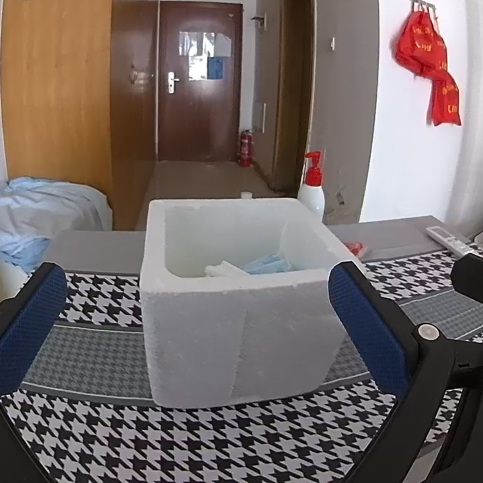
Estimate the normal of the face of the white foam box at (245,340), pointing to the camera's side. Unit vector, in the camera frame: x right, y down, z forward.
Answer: x=0.22, y=0.48, z=-0.85
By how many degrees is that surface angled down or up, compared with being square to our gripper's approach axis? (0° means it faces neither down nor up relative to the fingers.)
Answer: 1° down
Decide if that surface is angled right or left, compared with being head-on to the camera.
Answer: right
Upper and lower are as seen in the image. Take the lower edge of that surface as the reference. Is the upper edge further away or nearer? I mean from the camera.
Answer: nearer
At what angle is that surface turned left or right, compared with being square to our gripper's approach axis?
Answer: 5° right
